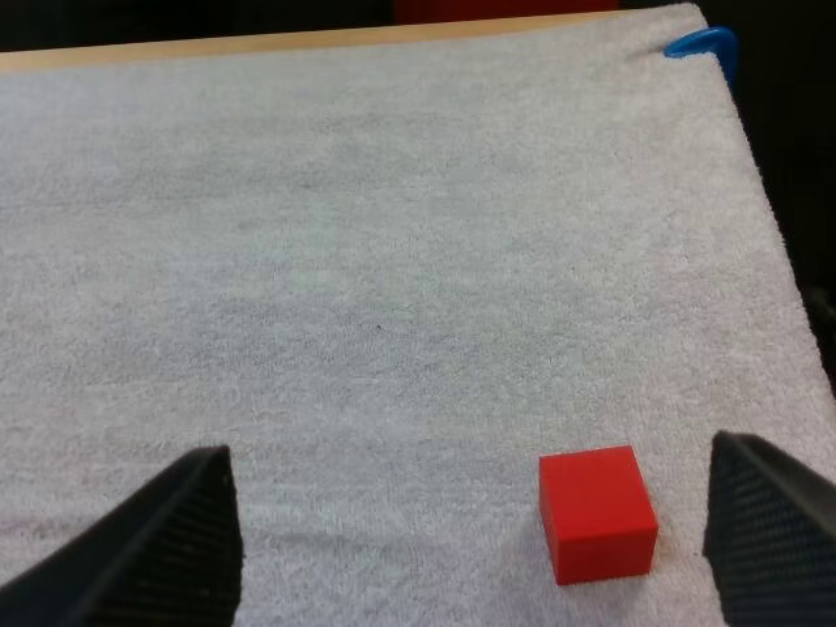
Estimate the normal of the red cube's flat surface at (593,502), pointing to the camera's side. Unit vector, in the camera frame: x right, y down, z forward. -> [-0.13, -0.68, -0.72]
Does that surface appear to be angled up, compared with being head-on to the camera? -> yes
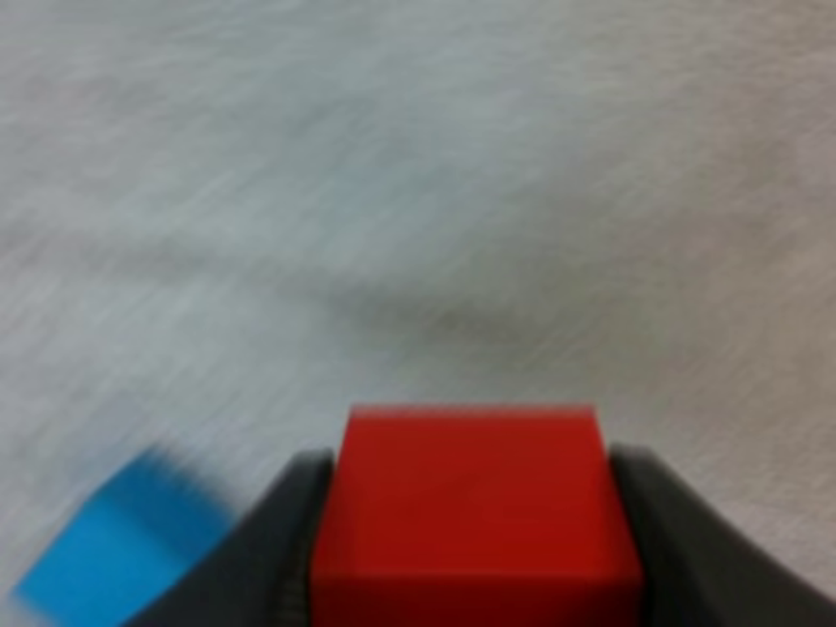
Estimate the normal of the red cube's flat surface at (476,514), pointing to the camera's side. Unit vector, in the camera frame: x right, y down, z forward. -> [0.01, -0.88, -0.48]
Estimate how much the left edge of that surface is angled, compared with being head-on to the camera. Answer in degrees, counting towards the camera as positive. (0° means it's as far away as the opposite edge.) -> 4
